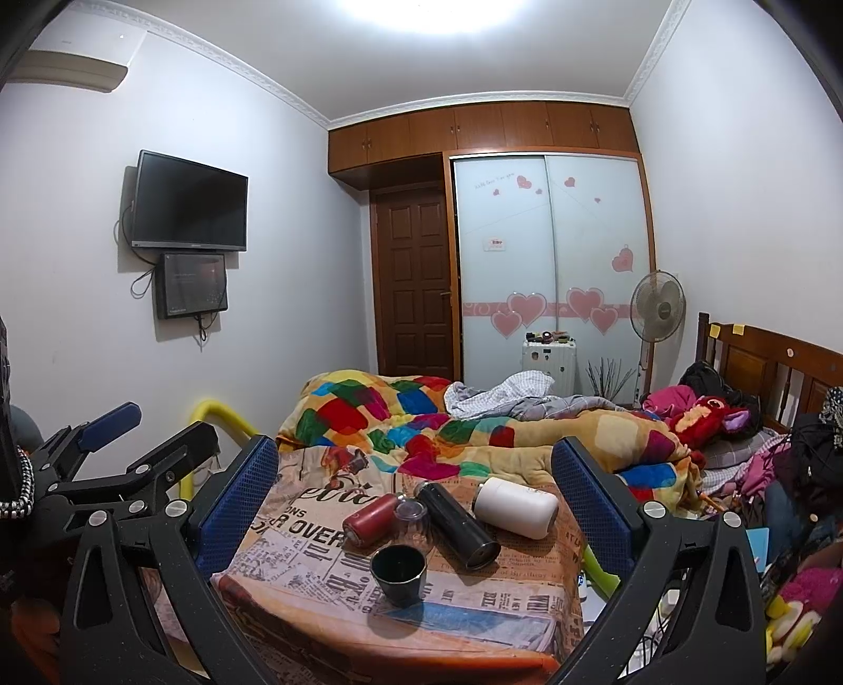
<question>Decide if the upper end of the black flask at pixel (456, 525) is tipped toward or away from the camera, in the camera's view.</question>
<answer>Away</answer>
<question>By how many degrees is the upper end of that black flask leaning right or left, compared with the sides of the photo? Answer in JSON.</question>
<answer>{"direction": "left", "degrees": 37}</answer>
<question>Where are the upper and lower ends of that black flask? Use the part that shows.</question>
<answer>(425, 483) and (487, 566)</answer>
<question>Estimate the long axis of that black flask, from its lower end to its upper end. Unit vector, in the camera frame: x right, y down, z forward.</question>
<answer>[-0.39, -0.21, 0.90]</answer>
